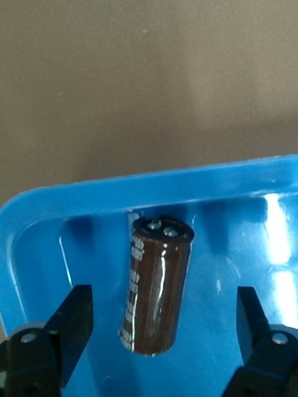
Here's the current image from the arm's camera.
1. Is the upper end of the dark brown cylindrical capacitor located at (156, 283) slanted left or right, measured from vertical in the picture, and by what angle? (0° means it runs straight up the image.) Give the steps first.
Ends: upper (164, 217); lower (146, 354)
Result: Right by 7°
